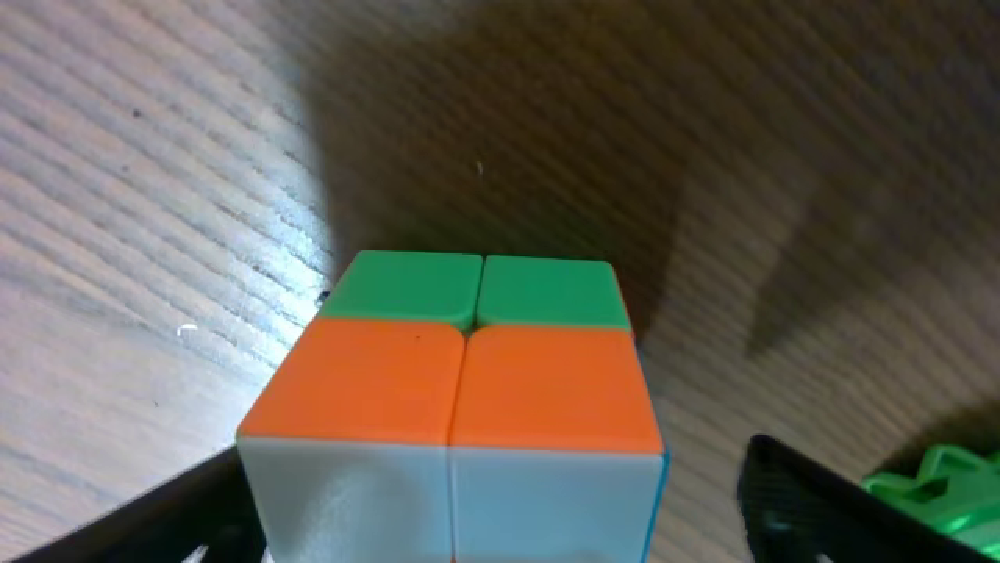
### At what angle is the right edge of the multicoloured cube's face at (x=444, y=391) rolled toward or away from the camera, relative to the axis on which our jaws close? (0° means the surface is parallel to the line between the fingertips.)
1 degree toward

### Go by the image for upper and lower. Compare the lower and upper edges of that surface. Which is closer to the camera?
lower

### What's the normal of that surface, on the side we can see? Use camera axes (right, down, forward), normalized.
(-0.02, -0.83, -0.55)

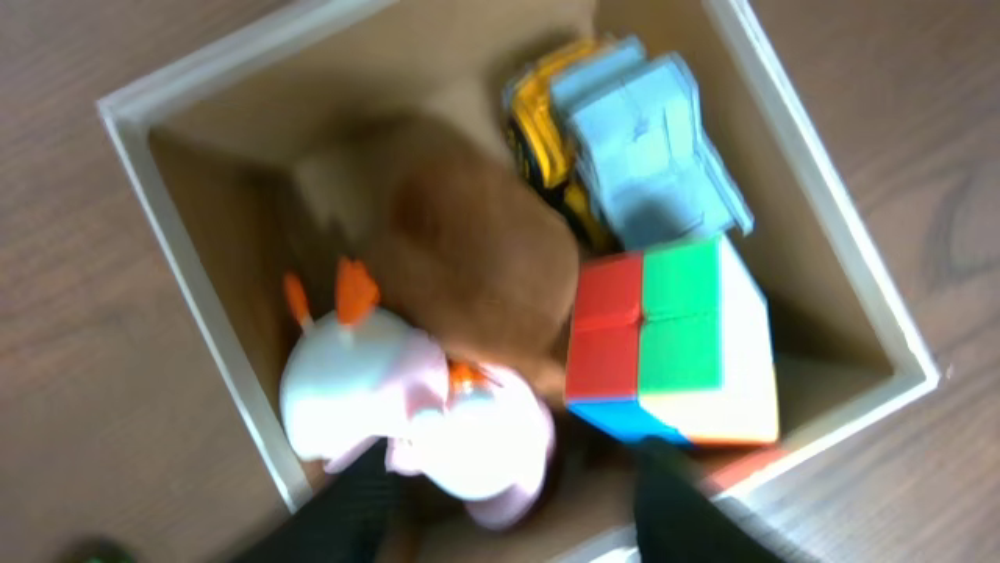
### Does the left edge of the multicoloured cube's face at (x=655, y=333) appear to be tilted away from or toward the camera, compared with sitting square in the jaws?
away

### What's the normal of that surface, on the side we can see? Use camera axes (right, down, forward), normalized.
(-0.58, -0.47, -0.67)

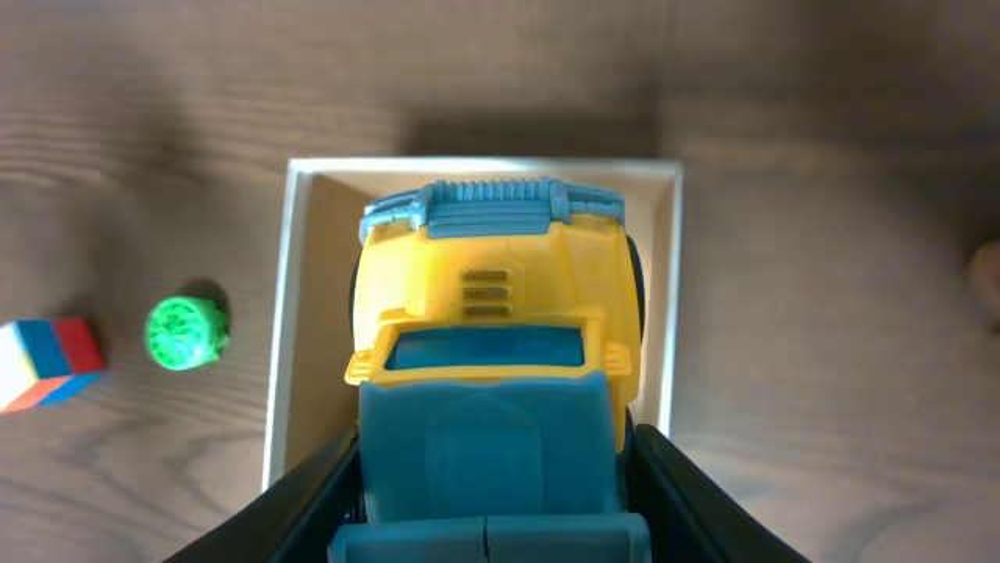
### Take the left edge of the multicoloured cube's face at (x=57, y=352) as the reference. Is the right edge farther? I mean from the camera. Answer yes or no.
yes

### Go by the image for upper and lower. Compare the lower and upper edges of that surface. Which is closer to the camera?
lower

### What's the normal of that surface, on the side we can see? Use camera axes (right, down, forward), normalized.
(0.86, -0.49, -0.16)

